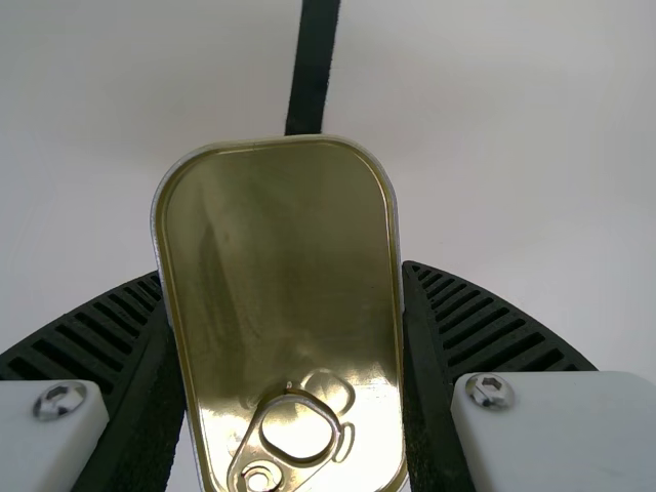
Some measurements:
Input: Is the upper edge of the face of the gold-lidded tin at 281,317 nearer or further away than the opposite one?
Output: nearer
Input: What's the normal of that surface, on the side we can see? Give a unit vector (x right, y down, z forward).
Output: x=0.10, y=0.07, z=-0.99
